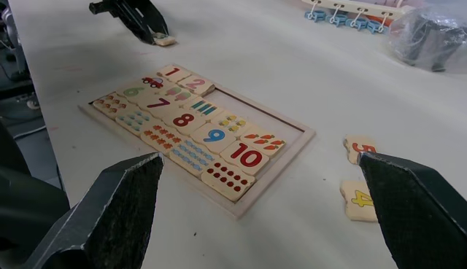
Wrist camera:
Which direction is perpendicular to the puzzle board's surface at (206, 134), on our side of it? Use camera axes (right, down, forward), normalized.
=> [0.08, -0.76, -0.64]
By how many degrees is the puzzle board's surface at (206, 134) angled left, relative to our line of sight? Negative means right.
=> -2
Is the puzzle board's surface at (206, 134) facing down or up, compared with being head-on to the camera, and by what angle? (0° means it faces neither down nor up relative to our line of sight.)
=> up by 50 deg
